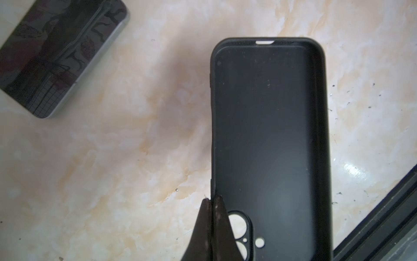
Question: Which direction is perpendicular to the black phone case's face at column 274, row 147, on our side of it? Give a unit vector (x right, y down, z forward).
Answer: [-0.02, 0.02, -1.00]

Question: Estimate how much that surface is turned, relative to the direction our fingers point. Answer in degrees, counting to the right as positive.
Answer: -1

